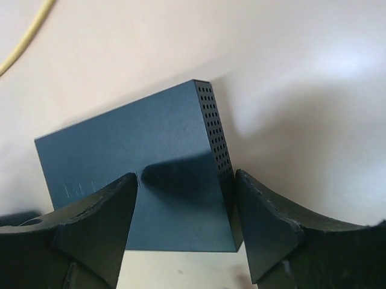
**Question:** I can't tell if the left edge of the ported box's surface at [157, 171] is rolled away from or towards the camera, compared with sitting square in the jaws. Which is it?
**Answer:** away

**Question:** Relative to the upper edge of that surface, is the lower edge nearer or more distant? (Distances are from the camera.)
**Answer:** more distant

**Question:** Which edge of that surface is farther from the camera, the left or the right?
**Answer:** left

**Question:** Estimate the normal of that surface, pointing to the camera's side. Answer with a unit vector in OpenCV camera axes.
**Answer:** x=-0.47, y=0.08, z=-0.88

